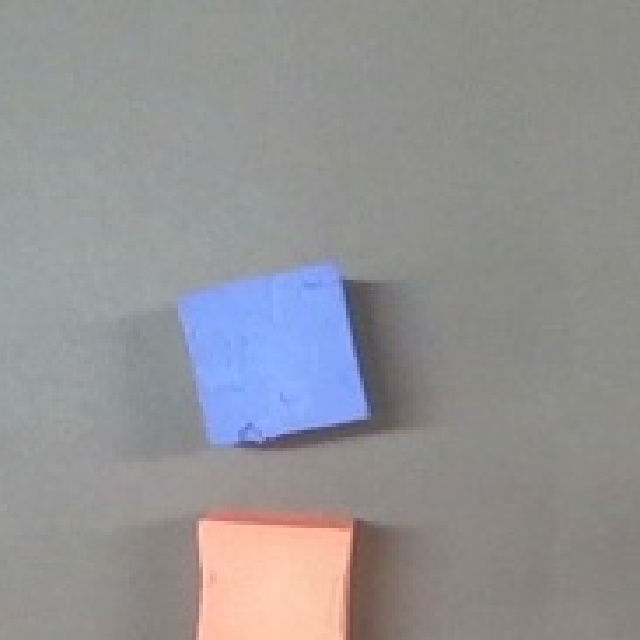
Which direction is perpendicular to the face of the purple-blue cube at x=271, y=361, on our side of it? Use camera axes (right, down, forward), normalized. x=-0.01, y=-0.05, z=-1.00
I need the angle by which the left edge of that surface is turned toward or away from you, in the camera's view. 3° away from me
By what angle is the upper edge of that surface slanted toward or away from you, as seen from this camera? 1° away from me
